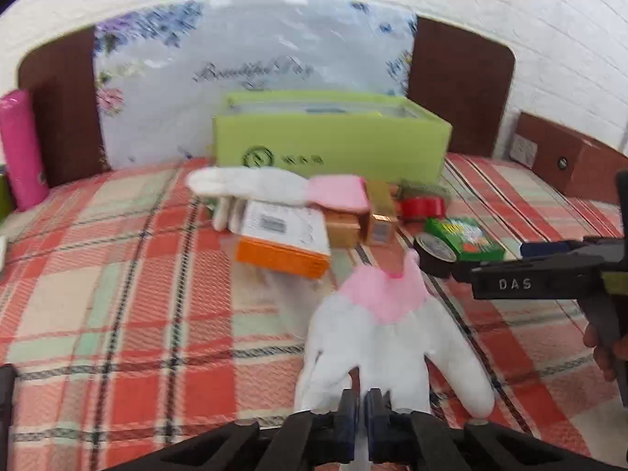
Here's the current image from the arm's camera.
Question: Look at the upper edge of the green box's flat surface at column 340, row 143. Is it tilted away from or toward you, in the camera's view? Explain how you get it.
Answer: Normal (right, down, forward): [0.15, 0.57, -0.81]
Result: toward me

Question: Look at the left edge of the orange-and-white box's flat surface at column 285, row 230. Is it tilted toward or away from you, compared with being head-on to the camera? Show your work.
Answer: Normal (right, down, forward): [0.32, -0.83, -0.46]
Result: toward me

